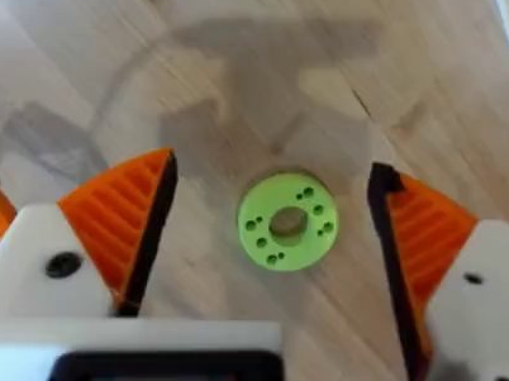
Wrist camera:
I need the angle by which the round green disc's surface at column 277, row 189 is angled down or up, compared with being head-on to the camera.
down by 18 degrees

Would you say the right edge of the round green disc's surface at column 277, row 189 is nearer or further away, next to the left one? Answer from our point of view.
further away

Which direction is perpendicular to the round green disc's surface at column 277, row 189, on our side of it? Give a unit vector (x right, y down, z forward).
(0.09, 0.30, -0.95)

